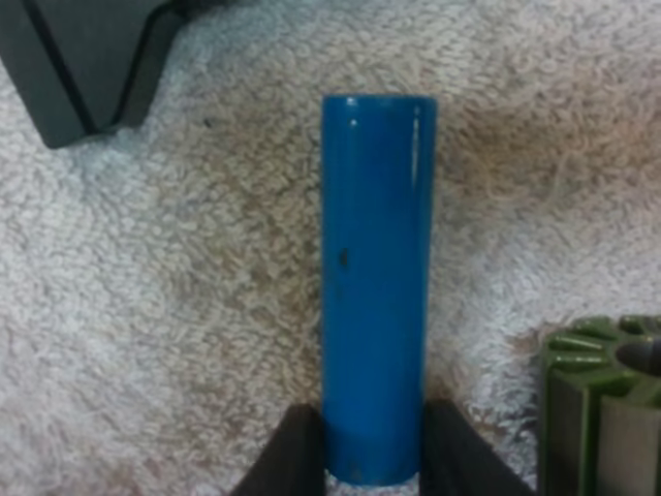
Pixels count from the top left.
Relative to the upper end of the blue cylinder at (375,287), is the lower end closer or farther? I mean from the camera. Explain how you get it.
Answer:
Ends: lower (368,485); upper (382,95)
Axis, upper to lower (right, down, forward): (-0.02, 0.97, 0.24)
Result: Farther.
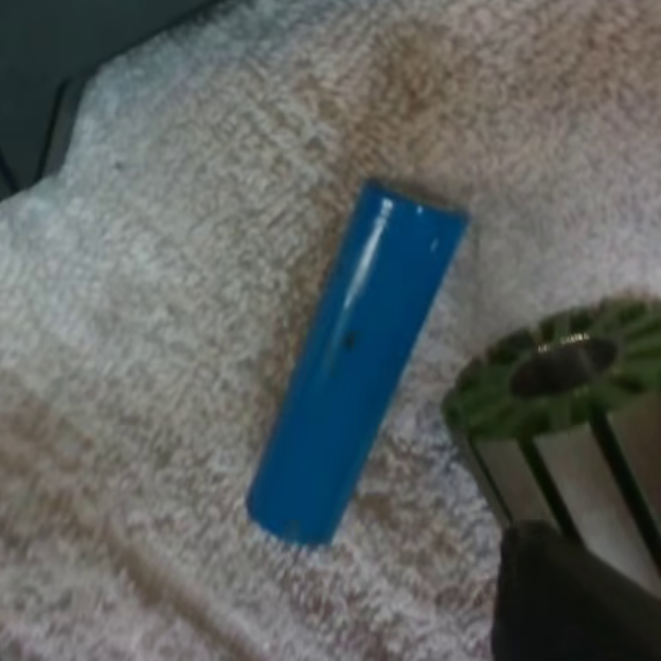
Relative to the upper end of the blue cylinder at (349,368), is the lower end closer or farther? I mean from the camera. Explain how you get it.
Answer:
Ends: lower (283,539); upper (416,196)
Axis, upper to lower (right, down, forward): (-0.33, 0.89, 0.30)
Result: Farther.
